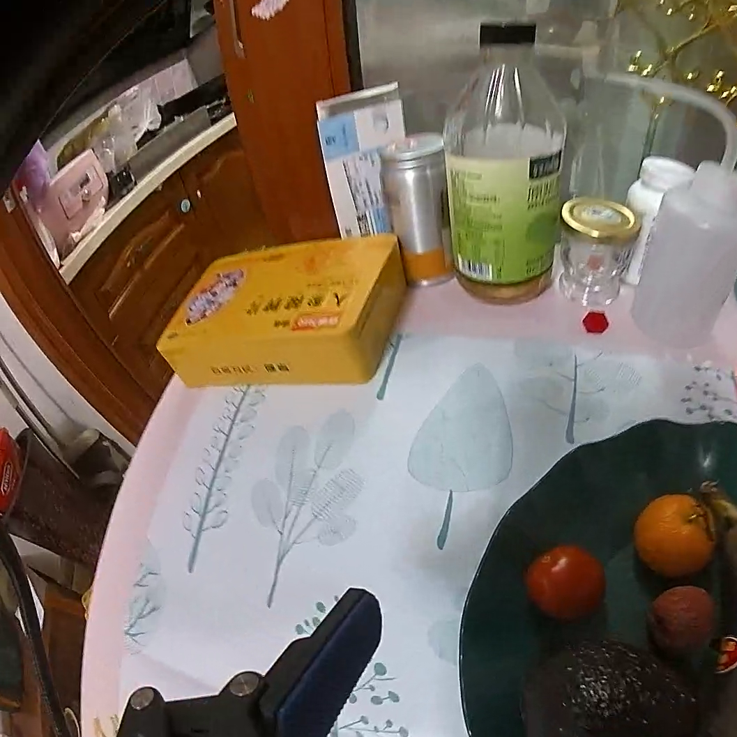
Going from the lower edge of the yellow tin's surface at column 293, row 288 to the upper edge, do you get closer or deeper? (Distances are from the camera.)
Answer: Deeper.
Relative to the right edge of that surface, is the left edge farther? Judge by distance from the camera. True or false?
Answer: True.
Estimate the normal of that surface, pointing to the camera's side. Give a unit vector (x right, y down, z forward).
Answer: [-0.28, -0.63, -0.73]
